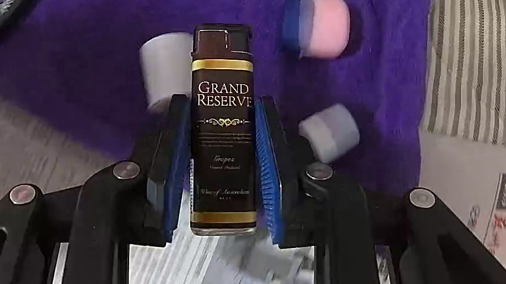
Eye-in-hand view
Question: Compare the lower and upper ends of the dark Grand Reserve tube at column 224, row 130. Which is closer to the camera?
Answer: lower

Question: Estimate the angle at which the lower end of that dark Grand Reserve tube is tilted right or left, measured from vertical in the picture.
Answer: 0°

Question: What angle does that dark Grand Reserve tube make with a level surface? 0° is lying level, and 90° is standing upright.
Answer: 1°

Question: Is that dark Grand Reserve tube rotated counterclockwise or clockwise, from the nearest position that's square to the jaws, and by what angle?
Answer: 0°

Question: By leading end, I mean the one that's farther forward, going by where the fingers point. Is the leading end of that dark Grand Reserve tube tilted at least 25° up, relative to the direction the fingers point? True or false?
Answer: true

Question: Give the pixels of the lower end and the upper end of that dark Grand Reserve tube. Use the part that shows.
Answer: column 224, row 235 and column 224, row 24

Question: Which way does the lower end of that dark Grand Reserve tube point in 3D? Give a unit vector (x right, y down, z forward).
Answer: [0.02, 0.99, -0.12]

